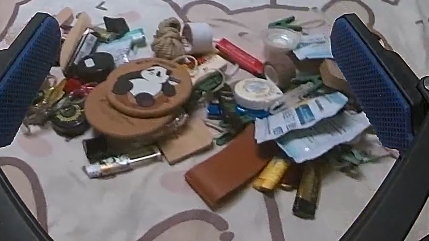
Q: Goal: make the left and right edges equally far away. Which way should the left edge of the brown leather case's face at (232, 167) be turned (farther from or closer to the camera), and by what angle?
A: Turn it farther from the camera by 7 degrees.
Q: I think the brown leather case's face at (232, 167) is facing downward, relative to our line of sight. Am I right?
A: No.
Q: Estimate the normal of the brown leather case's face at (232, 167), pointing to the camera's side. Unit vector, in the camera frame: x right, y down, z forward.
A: x=0.07, y=-0.64, z=-0.76
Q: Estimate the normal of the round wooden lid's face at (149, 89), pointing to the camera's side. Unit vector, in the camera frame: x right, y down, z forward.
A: x=0.01, y=-0.66, z=-0.75
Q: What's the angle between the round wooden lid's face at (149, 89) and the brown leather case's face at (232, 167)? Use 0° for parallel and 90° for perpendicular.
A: 4 degrees.
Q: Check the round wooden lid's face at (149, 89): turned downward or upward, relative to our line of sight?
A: Up.
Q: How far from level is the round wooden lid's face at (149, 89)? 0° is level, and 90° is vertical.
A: 10 degrees.
